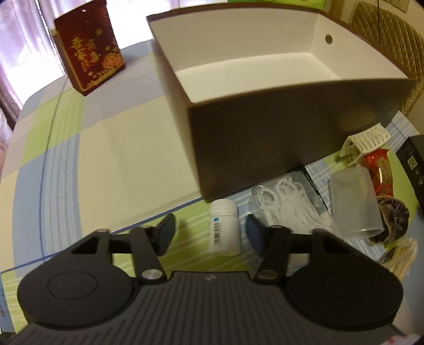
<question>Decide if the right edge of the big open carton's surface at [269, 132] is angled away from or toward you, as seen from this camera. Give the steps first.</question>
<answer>Normal (right, down, forward): (0.33, 0.81, -0.48)
Result: away</answer>
